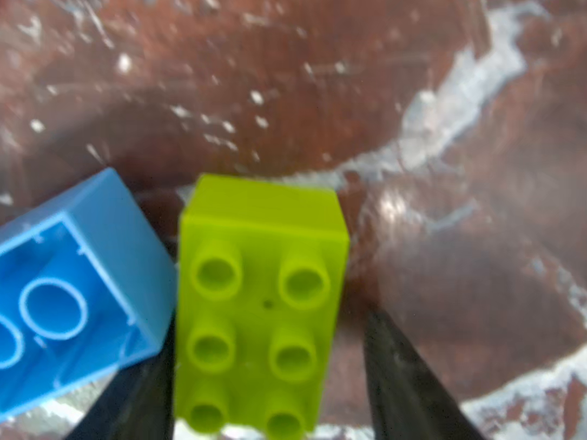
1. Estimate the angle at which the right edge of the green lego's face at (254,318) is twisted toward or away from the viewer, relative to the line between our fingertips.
away by 1 deg
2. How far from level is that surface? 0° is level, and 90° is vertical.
5 deg
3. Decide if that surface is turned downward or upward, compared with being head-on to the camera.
down
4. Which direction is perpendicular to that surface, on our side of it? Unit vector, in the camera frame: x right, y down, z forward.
x=0.07, y=0.43, z=-0.90
